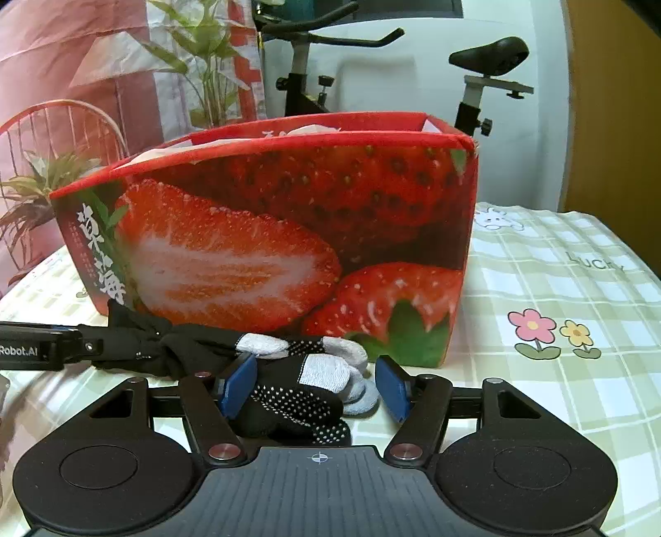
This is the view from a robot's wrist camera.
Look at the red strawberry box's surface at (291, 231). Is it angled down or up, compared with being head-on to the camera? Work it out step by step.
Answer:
Normal (right, down, forward): x=-0.23, y=0.51, z=-0.83
Result: Down.
